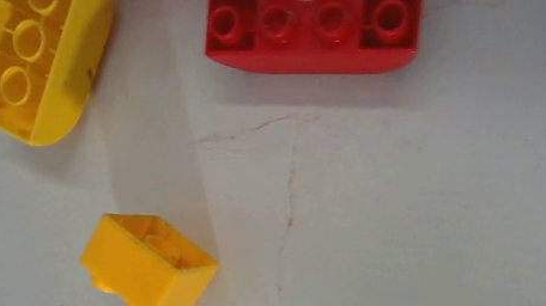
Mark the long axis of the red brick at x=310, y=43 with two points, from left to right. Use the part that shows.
x=204, y=46 and x=419, y=42

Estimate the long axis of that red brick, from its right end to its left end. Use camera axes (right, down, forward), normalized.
x=-0.94, y=-0.04, z=0.32

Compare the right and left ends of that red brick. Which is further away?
Left.

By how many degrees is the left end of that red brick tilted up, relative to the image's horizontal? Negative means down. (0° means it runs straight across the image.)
-1

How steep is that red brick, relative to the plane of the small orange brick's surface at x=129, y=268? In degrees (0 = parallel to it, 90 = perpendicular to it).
1°.

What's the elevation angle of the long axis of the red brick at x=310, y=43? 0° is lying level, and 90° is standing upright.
1°.

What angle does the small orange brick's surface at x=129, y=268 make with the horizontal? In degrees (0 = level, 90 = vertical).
3°.

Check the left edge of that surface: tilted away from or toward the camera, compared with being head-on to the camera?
Away.

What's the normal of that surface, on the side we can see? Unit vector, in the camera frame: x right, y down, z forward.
x=-0.30, y=-0.10, z=-0.95

